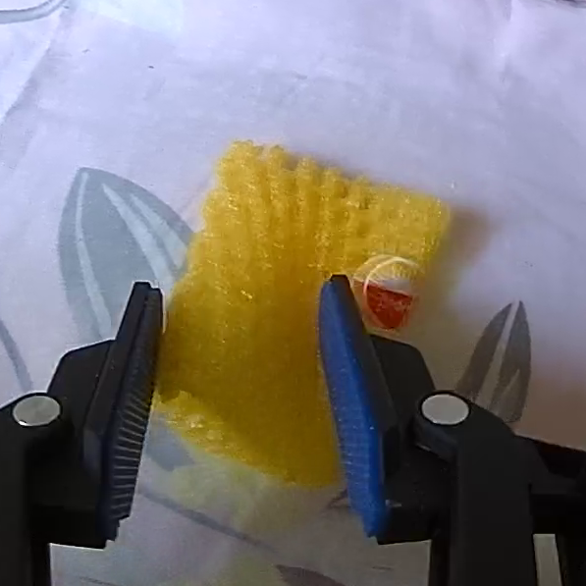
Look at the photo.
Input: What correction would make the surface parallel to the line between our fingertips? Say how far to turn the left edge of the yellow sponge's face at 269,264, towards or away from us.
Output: turn it towards us by 4 deg
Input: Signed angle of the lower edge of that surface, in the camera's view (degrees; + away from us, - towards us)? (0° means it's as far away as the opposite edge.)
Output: -28
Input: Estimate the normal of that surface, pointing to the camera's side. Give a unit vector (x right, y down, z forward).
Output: [0.01, -0.43, -0.90]
